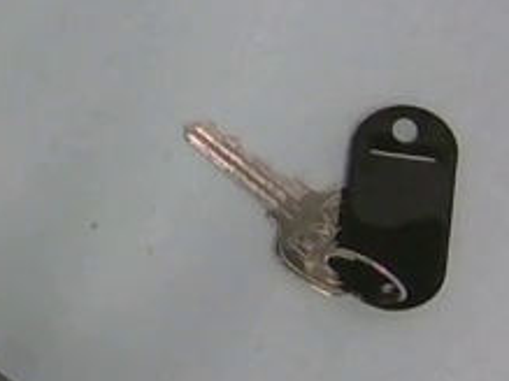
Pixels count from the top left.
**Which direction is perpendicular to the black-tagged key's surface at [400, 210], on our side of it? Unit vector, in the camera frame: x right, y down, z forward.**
[0.18, -0.24, -0.96]

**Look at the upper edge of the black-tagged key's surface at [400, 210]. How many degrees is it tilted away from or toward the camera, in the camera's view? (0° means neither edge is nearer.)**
away by 13 degrees

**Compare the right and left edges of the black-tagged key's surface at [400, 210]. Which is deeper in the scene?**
right

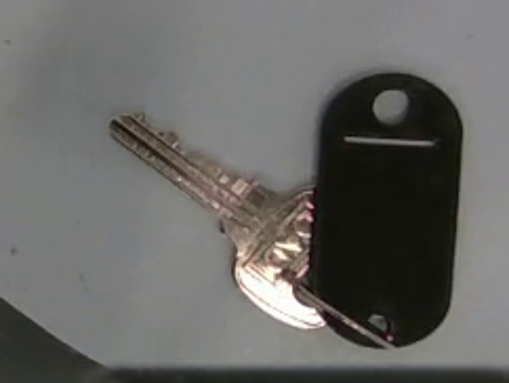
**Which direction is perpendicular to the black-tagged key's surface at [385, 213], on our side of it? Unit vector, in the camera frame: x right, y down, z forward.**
[0.11, 0.06, -0.99]

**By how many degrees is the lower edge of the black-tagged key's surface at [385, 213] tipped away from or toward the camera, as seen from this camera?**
away by 5 degrees

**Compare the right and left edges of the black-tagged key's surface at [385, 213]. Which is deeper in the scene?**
right

